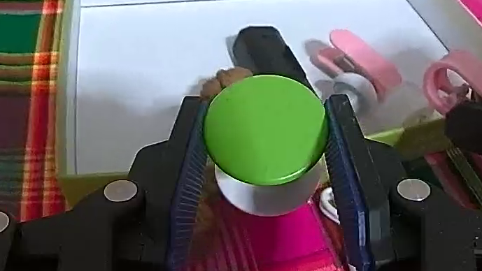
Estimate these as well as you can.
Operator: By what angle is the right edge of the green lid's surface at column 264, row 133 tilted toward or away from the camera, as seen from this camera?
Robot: 0°
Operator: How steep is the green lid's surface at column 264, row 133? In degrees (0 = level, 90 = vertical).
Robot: 16°
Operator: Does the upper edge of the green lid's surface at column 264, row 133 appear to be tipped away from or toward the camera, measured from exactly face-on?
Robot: Away from the camera
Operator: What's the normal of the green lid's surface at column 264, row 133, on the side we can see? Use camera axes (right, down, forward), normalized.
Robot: x=-0.05, y=-0.40, z=-0.92
